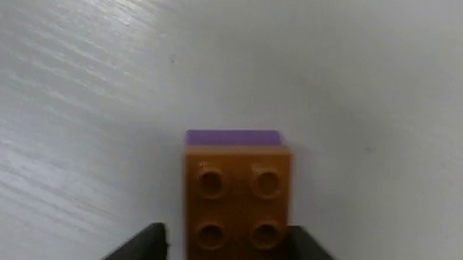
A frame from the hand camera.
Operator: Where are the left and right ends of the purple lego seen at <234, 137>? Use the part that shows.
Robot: <186, 137> and <282, 137>
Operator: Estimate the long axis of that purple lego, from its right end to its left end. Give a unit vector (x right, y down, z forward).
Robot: x=-0.98, y=0.00, z=-0.18
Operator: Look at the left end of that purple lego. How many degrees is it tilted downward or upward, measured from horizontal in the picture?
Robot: 0 degrees
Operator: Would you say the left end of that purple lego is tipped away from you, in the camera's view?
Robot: nope
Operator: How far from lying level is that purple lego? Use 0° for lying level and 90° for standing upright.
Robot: 7 degrees
